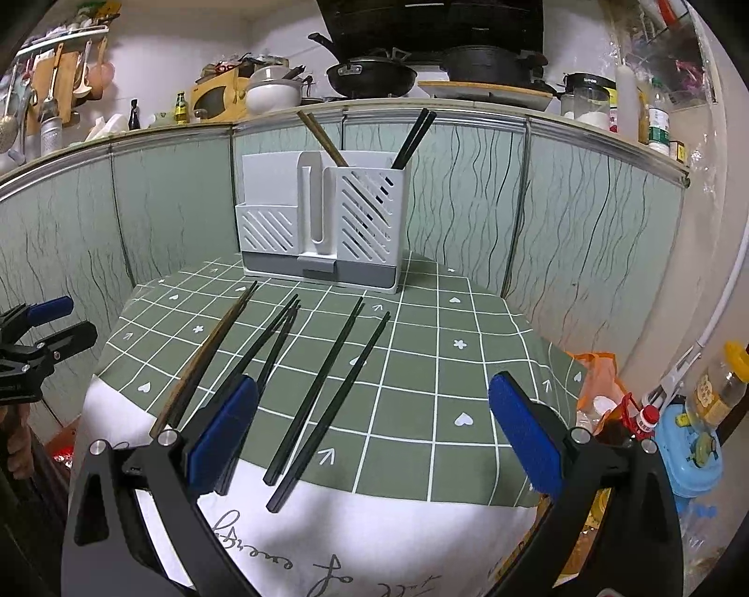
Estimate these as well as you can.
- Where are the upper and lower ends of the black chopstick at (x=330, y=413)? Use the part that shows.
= (x=388, y=312) and (x=270, y=512)
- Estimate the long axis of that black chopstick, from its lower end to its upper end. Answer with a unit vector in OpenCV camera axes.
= x=0.33, y=-0.48, z=0.81
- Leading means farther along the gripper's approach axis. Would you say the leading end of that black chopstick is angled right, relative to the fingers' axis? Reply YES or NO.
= YES
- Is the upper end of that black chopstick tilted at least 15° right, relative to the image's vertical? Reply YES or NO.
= YES
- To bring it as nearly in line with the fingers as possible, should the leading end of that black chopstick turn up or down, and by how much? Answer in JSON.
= {"turn": "down", "degrees": 16}
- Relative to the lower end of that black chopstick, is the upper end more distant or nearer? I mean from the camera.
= More distant.
